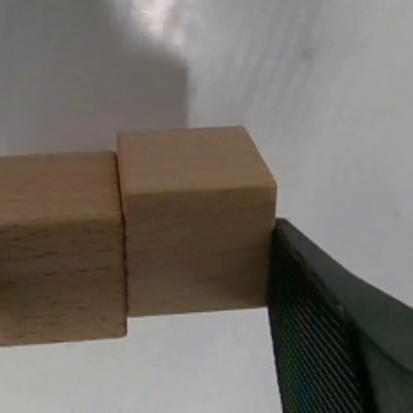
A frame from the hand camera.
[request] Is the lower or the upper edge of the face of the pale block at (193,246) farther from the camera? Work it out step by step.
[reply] Normal (right, down, forward): (0.20, 0.51, -0.84)
Result: Lower.
